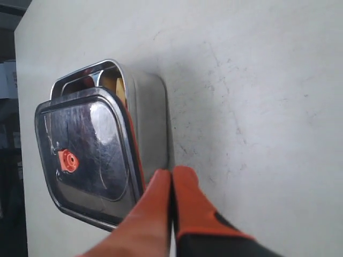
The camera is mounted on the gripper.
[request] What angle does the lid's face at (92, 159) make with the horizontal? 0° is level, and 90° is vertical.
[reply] 8 deg
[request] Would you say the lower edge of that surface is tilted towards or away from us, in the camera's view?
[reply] away
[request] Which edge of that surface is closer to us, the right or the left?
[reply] right
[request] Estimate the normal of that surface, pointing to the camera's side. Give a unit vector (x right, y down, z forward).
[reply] (-0.66, 0.14, -0.73)
